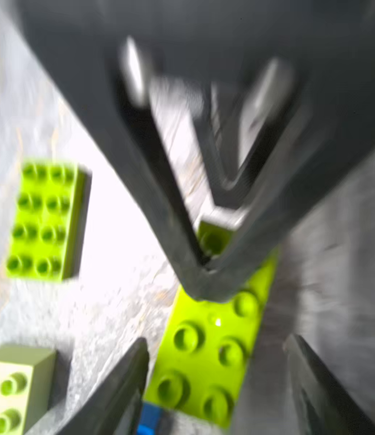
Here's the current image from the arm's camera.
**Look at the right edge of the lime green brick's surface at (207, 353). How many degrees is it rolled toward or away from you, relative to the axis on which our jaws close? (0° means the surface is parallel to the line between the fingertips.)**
0 deg

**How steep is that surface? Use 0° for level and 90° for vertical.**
6 deg

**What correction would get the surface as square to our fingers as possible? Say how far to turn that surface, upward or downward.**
turn it 38 deg down

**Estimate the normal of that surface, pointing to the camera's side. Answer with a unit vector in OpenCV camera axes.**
(-0.14, -0.18, -0.97)

